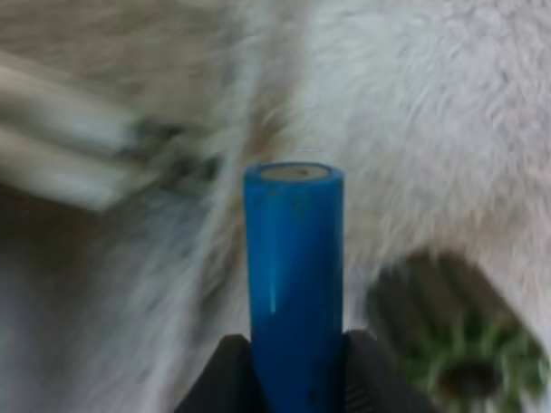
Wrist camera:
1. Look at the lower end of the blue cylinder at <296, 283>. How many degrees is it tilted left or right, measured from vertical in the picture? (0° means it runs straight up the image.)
1° right
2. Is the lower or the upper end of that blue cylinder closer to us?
upper
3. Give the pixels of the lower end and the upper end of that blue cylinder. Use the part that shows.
<298, 412> and <294, 163>
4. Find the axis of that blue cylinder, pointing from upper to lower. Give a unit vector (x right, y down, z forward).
x=0.02, y=0.96, z=0.29
